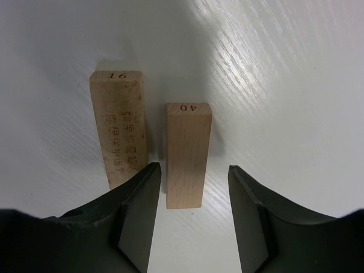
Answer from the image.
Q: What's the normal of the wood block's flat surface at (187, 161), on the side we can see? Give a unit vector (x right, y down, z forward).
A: x=0.09, y=0.54, z=-0.83
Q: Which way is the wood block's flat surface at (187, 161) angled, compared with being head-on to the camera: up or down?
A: Down.
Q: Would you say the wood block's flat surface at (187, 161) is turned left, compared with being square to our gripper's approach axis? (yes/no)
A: No.
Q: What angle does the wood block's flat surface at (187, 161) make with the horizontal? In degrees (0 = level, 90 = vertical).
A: 0°.
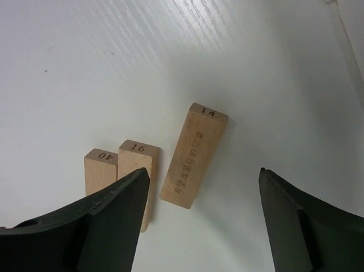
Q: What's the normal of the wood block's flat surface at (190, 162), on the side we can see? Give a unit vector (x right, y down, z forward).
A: x=-0.24, y=0.42, z=-0.87
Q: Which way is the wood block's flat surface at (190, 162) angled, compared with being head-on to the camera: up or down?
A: Down.
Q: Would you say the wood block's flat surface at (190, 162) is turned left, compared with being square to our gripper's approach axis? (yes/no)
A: Yes.
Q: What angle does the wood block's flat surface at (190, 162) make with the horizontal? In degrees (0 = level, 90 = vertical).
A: 1°.
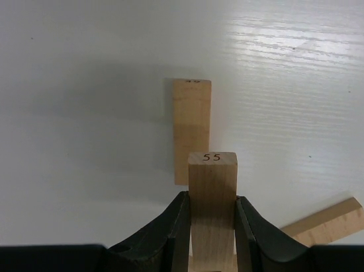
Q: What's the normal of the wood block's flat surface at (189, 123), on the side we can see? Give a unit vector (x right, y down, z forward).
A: x=-0.08, y=0.36, z=-0.93
